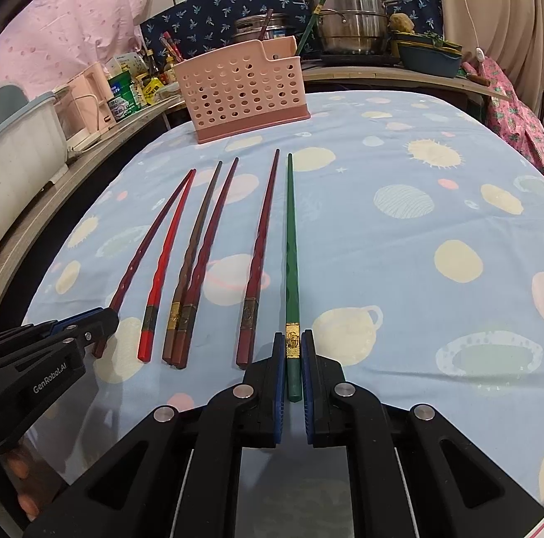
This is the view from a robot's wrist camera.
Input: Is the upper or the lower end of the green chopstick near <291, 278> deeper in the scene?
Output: The upper end.
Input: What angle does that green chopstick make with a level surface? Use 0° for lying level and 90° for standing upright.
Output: 1°.
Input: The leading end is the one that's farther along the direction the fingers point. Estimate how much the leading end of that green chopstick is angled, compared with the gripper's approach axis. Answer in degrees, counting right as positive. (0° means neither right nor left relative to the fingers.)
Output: -2
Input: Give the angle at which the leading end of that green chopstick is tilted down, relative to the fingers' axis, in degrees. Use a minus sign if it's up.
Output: -36
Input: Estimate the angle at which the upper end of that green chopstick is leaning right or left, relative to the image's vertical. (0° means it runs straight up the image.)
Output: 1° left.
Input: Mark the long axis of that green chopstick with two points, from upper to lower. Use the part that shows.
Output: <289, 153> and <294, 402>
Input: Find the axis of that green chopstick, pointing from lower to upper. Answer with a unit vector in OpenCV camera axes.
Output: (0.04, -0.76, 0.65)
